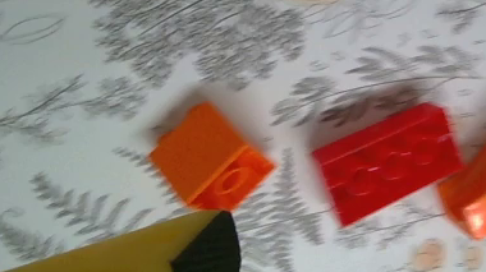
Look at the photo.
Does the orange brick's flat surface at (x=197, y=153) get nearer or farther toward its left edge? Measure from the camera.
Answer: farther
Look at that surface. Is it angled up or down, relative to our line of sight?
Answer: up
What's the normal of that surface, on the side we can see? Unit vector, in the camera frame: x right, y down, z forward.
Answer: (-0.47, -0.33, -0.82)
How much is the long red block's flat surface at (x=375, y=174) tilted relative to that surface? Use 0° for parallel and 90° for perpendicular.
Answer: 48°
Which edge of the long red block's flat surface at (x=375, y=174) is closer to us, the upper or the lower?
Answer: upper
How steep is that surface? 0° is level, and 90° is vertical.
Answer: 1°
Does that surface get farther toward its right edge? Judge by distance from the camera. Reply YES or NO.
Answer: YES
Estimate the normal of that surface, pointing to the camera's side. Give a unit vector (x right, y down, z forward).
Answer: (0.12, 0.22, -0.97)
